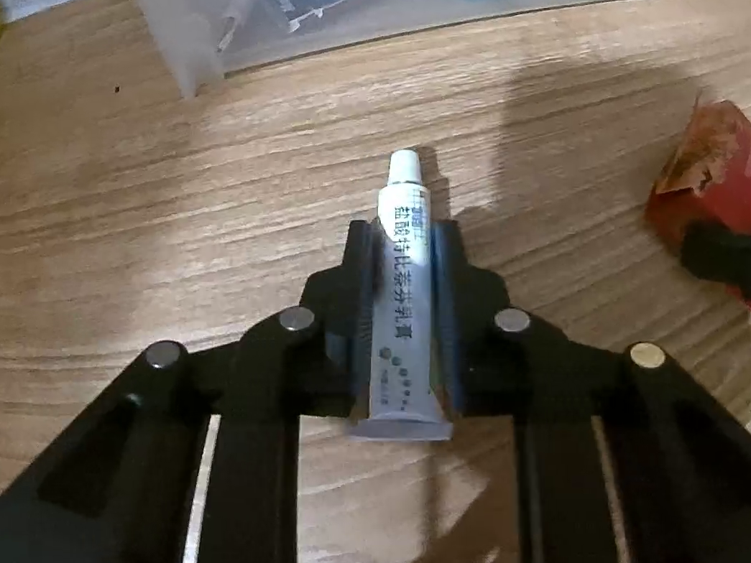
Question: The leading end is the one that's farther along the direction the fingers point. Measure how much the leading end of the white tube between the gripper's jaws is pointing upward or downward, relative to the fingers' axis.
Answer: Up by 25 degrees.

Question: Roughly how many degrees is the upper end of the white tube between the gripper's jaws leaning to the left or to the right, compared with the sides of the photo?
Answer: Right by 1 degree.

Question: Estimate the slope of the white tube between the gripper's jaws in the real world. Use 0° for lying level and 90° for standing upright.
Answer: 13 degrees.

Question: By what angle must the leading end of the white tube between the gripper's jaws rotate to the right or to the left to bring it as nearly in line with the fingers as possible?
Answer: Turn it left by 1 degree.

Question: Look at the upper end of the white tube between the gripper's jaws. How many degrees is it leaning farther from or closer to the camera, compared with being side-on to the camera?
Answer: Farther by 31 degrees.

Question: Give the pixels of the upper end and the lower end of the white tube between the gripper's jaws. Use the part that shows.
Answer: <406, 149> and <400, 440>

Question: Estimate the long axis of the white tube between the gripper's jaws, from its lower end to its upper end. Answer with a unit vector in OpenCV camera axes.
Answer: (0.06, -0.87, 0.48)

